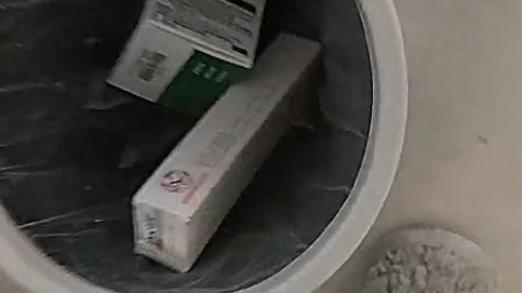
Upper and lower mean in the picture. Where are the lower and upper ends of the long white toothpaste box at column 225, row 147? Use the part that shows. column 141, row 256 and column 312, row 41
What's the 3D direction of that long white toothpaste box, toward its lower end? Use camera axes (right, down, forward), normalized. x=-0.45, y=0.60, z=-0.66
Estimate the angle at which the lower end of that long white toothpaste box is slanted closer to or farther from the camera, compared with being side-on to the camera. Closer by 41 degrees.
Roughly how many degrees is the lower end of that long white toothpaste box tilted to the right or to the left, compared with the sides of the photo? Left by 39 degrees.
